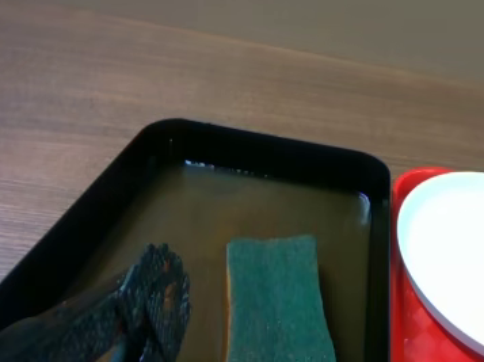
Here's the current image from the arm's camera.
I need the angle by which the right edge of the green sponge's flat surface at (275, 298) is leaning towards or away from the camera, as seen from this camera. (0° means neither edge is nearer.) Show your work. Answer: Normal (right, down, forward): x=0.03, y=-0.75, z=-0.66
Result: 4° away from the camera
